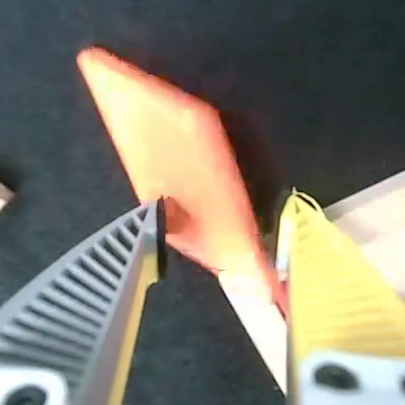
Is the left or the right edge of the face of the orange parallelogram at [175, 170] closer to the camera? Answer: the right edge
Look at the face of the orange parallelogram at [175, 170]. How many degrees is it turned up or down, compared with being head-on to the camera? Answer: 26 degrees down
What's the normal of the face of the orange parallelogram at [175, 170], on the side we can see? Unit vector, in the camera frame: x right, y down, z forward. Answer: [-0.25, 0.48, -0.84]
